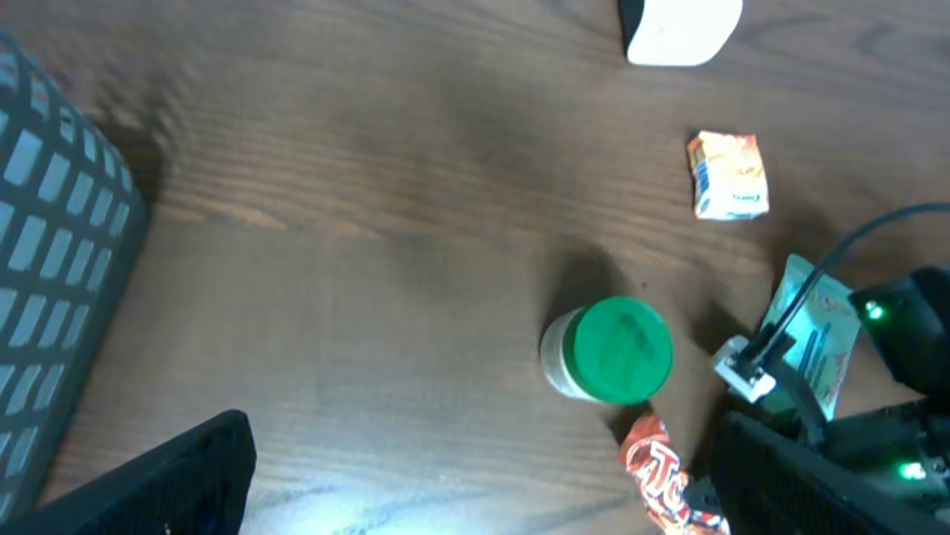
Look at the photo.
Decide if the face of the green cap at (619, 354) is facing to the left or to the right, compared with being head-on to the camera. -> To the right.
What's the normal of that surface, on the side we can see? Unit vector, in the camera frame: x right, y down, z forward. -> [0.12, -0.18, -0.98]
